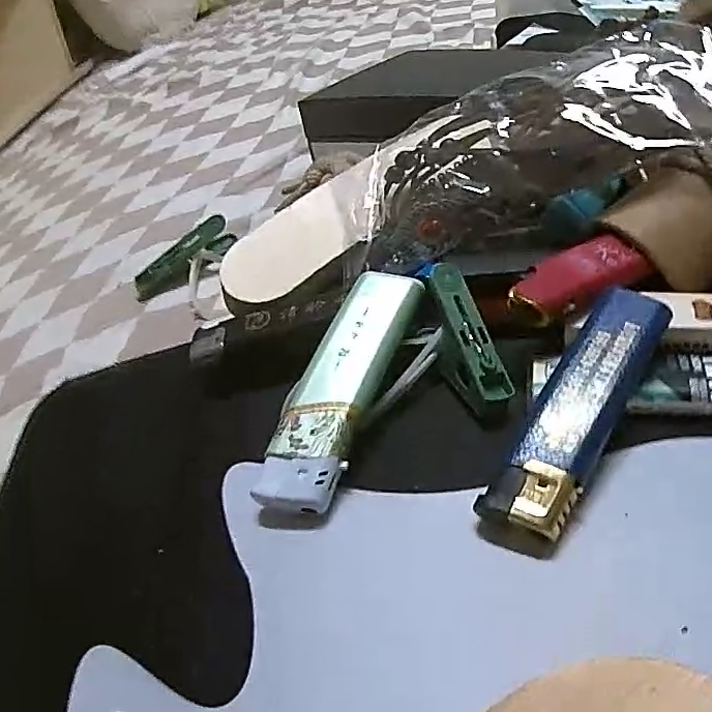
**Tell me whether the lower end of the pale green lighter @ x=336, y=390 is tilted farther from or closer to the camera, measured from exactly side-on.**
Closer

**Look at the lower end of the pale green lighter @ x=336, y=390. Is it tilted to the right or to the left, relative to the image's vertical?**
Left

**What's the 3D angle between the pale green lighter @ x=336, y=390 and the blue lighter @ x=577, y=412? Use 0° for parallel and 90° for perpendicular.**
9 degrees

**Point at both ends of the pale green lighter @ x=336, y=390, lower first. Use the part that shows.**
x=283, y=515 and x=399, y=270

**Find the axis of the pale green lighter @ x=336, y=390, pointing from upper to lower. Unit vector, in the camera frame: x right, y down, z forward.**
(-0.37, 0.79, -0.50)

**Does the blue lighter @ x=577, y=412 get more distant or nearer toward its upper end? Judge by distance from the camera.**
More distant

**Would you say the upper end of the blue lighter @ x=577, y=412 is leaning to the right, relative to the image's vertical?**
Yes

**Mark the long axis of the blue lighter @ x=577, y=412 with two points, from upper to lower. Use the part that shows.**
x=644, y=292 and x=515, y=535

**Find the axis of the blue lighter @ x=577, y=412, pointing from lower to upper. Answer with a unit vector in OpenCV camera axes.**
(0.51, -0.75, 0.42)

